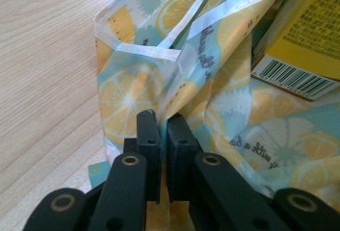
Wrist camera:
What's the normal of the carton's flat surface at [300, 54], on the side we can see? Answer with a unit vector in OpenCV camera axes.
(-0.47, 0.80, -0.37)
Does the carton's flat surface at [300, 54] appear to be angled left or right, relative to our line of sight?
Left.
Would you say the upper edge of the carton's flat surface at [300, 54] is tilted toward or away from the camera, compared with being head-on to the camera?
Toward.
